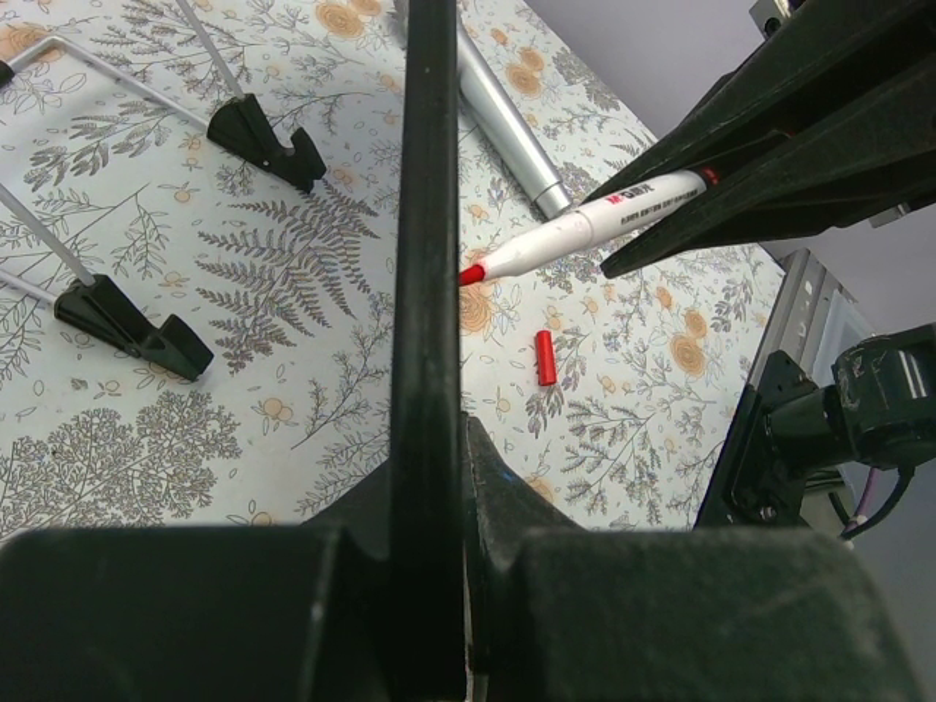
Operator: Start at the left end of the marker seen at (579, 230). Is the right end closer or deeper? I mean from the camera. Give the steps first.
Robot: Ends: right (714, 173); left (459, 282)
Axis, left to right (right, down, forward): (0.80, -0.40, 0.46)
Result: Deeper.
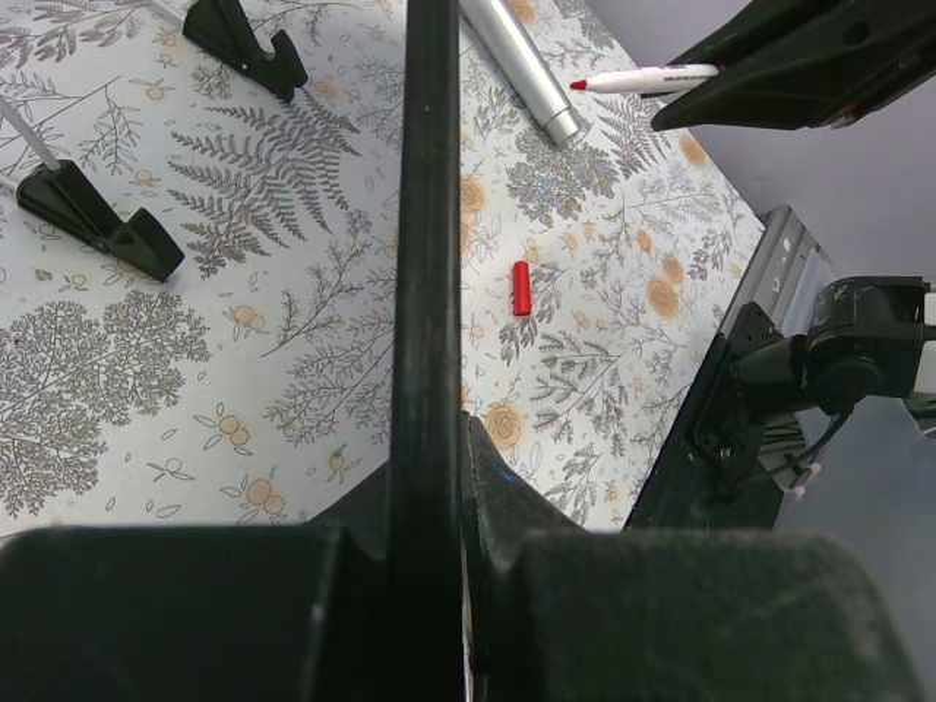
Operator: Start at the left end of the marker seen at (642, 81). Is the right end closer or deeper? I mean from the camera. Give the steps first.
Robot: Ends: right (718, 75); left (571, 86)
Axis, left to right (right, down, forward): (0.88, -0.24, 0.40)
Result: Deeper.
